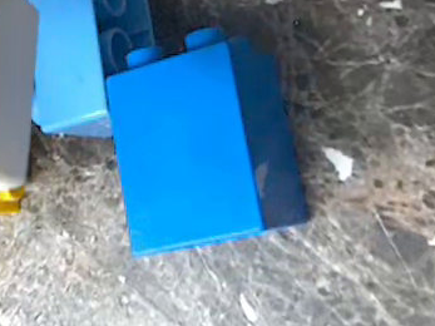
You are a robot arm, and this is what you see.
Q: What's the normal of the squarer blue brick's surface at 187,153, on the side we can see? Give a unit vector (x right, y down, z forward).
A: (-0.39, 0.00, -0.92)
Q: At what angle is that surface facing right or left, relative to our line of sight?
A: Left by 25°
